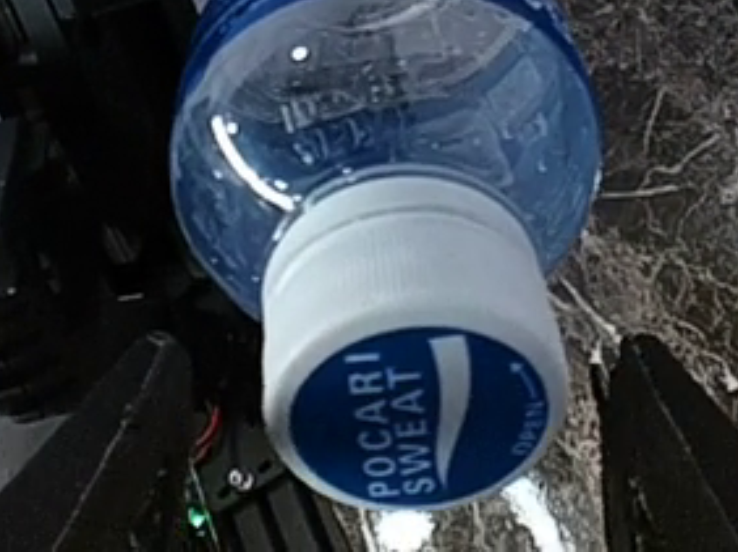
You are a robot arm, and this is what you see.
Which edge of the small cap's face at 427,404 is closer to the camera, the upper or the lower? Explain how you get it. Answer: Normal (right, down, forward): (-0.01, 0.60, -0.80)
Result: Upper
